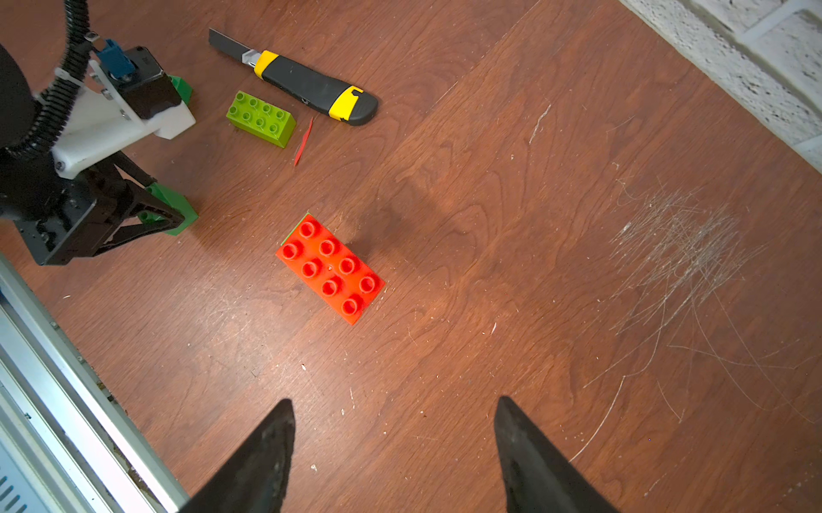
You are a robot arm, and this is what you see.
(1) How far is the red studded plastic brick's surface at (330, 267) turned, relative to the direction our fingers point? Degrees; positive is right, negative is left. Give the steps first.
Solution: Normal (right, down, forward): x=0.02, y=-0.08, z=-1.00
Fingers: x=-0.03, y=-0.46, z=0.89
Result: -1
